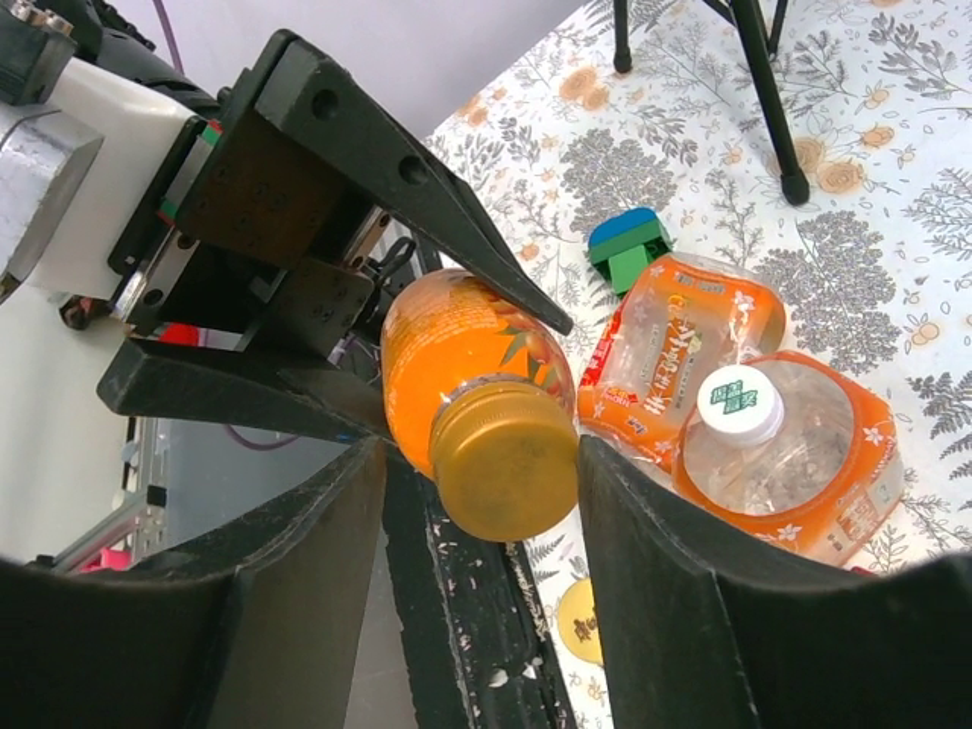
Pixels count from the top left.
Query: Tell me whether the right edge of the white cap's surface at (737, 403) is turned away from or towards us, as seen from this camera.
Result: Towards.
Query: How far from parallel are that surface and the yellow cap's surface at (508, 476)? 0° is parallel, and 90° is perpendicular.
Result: 61°.
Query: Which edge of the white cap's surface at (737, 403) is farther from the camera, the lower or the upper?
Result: Upper.
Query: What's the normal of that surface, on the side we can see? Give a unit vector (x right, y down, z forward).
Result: [-0.56, -0.36, -0.75]
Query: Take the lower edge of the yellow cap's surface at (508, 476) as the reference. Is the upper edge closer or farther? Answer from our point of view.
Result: Closer.
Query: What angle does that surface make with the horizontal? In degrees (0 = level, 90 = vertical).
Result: 62°.
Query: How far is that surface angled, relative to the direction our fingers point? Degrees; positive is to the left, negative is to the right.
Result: -9
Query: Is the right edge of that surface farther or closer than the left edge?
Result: Farther.
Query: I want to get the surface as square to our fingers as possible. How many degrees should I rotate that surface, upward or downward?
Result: Turn it 27° down.
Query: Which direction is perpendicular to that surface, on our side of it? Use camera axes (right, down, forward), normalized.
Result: [0.13, 0.37, -0.92]
